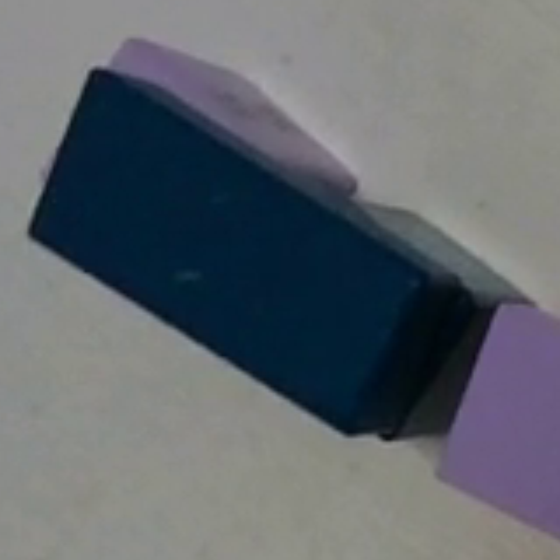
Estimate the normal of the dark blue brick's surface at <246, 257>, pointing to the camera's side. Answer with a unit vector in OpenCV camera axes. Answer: [-0.51, -0.03, -0.86]
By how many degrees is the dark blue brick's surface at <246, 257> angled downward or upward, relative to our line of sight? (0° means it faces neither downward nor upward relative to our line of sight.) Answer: Upward by 3°.
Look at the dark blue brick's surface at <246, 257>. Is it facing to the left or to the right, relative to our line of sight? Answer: To the left.
